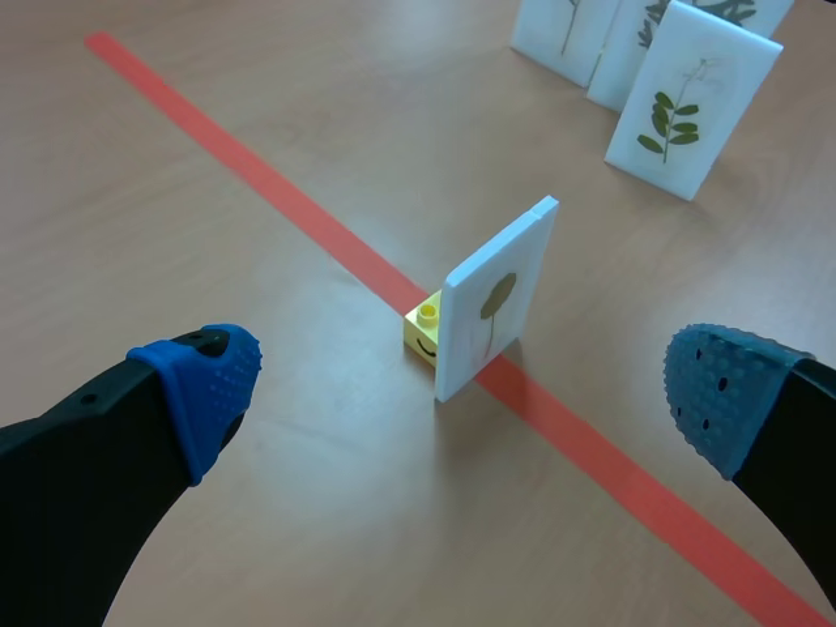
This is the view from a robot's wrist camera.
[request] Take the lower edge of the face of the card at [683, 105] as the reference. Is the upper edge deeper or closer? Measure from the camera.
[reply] closer
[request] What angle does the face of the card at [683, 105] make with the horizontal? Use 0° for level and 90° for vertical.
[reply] 86°
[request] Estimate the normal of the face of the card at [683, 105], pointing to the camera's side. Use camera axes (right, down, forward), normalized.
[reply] (-0.54, 0.63, -0.56)
